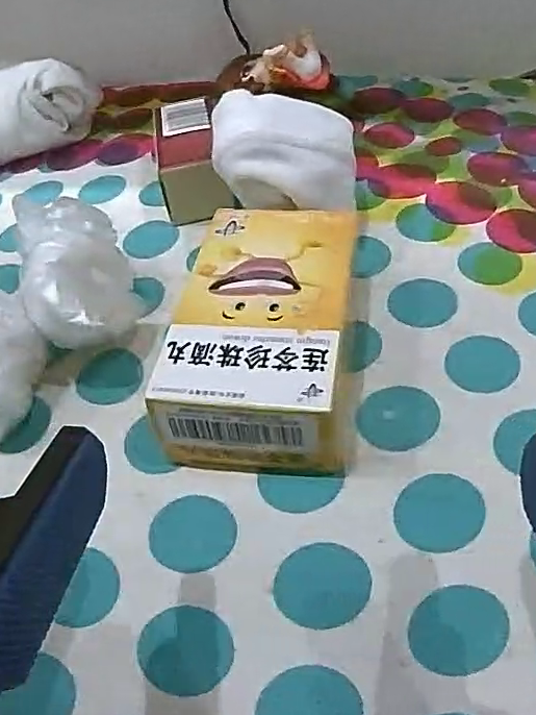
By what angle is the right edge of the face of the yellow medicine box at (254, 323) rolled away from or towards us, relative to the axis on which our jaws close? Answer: towards by 5°
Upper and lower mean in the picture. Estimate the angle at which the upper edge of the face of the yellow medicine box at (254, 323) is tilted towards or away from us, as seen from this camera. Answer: away by 44°
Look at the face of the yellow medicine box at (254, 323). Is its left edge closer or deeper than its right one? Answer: deeper
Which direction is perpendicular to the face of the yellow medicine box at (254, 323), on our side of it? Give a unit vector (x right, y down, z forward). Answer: [-0.13, -0.66, -0.74]
